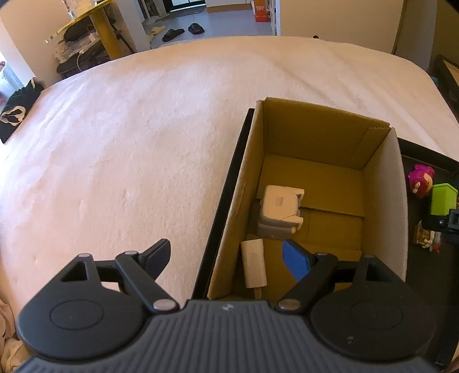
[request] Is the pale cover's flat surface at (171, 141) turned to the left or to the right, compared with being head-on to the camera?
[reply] Left
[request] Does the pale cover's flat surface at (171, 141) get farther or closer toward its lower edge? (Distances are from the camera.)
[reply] Closer
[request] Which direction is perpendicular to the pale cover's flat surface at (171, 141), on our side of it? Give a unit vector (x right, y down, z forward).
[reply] [-0.14, -0.49, -0.86]
